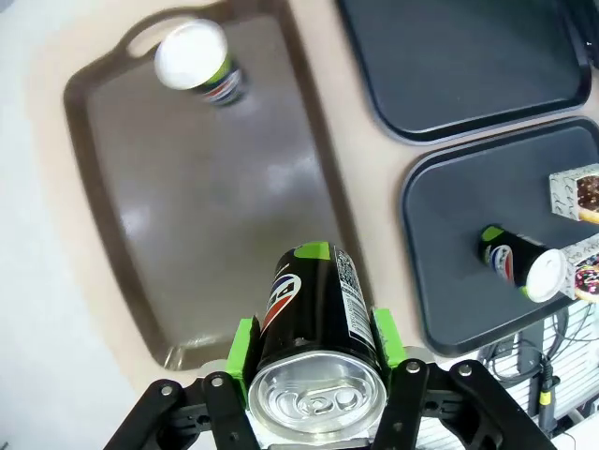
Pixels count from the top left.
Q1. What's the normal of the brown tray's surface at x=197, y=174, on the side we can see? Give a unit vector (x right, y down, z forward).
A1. x=-0.02, y=0.22, z=-0.98

